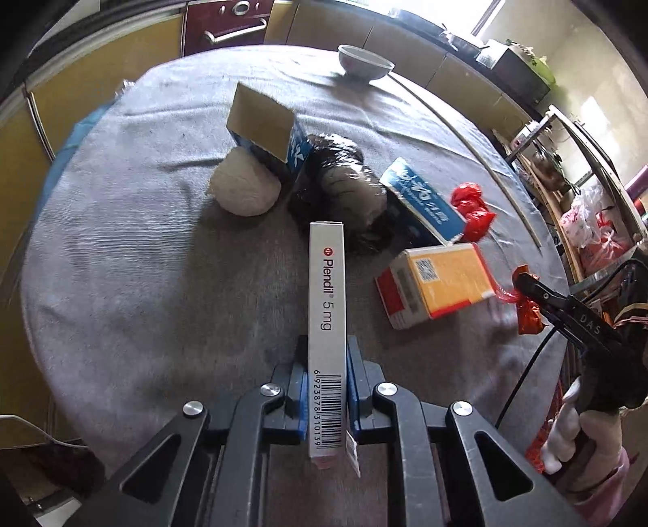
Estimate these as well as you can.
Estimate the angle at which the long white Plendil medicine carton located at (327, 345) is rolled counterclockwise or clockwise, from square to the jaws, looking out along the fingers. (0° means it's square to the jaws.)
0 deg.
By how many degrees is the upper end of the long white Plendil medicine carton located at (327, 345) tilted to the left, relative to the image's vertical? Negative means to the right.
0
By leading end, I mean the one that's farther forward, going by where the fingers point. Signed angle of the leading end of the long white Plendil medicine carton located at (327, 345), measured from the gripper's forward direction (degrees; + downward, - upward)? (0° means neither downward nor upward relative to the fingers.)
-56
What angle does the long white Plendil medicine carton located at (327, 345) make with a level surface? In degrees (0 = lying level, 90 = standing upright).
5 deg.
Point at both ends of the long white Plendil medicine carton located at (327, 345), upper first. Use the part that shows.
(327, 221) and (327, 467)
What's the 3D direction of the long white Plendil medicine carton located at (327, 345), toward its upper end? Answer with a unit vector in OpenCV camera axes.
x=0.00, y=-0.92, z=0.38
